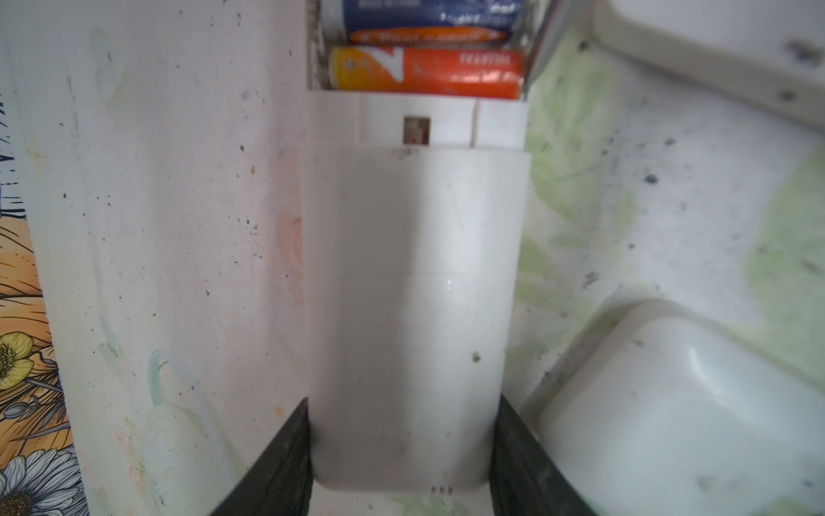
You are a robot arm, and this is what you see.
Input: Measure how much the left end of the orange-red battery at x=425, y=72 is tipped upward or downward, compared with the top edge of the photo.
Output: Up by 3°
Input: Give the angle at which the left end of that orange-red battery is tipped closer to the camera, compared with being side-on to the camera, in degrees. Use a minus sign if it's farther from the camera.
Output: -1
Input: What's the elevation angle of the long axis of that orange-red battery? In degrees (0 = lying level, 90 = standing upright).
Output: 21°
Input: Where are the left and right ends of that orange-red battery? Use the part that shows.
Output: x=328, y=66 and x=524, y=77
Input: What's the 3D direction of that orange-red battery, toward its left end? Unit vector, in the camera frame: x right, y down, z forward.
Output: (-1.00, -0.08, 0.02)
